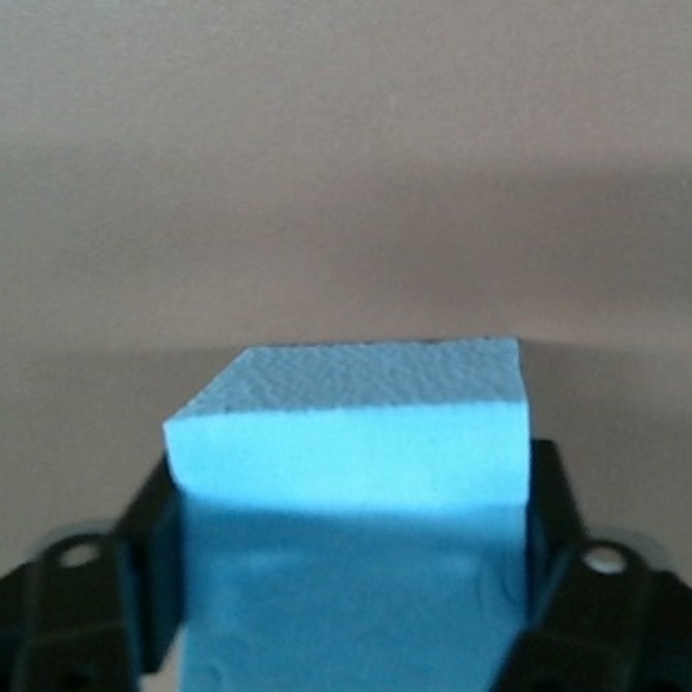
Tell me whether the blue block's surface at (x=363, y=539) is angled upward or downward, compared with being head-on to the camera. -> down
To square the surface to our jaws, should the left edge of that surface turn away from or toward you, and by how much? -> turn it 3 degrees toward me
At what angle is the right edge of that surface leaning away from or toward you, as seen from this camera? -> 7 degrees toward
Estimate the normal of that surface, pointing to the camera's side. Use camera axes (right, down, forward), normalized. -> x=-0.13, y=0.17, z=-0.98
